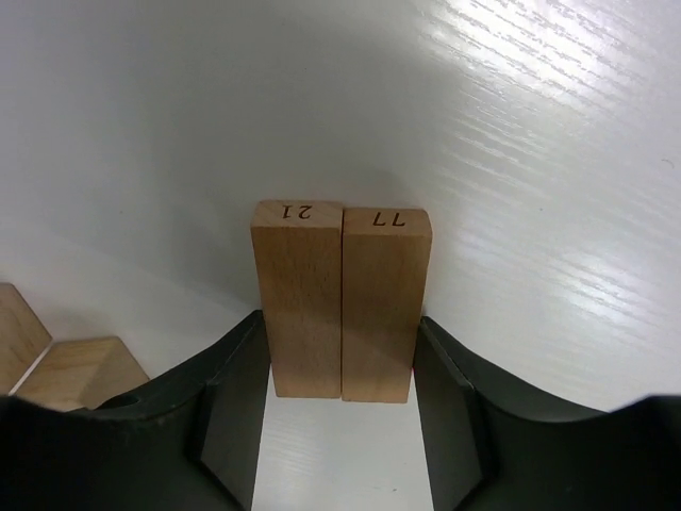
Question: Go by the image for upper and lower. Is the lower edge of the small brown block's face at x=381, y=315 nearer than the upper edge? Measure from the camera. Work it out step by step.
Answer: Normal (right, down, forward): [-0.02, 0.58, -0.81]
Result: no

